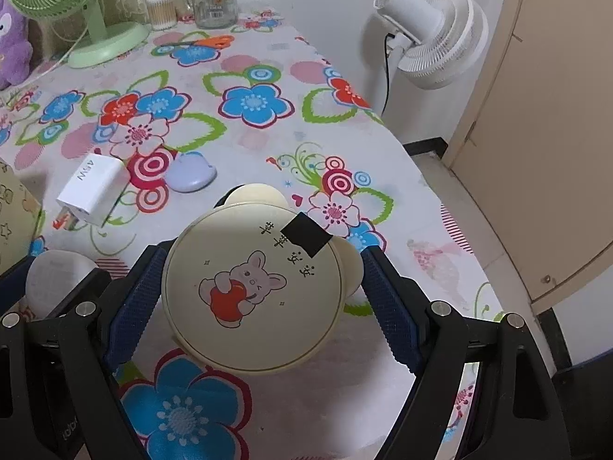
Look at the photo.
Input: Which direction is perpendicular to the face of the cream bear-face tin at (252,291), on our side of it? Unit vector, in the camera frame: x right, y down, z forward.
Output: x=0.09, y=-0.34, z=-0.94
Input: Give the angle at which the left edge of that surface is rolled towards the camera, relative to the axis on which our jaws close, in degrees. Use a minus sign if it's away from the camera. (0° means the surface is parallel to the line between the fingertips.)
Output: -3
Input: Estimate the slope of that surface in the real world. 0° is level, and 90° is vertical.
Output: 10 degrees
